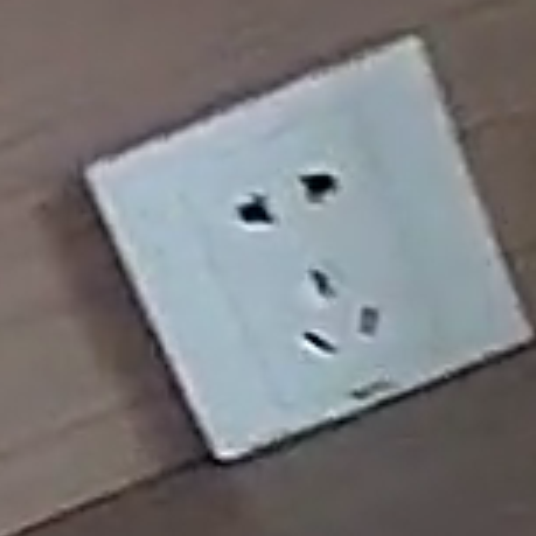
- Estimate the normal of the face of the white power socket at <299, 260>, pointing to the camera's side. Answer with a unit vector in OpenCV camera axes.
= (0.02, 0.38, -0.93)
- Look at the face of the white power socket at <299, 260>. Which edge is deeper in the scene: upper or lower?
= the lower edge
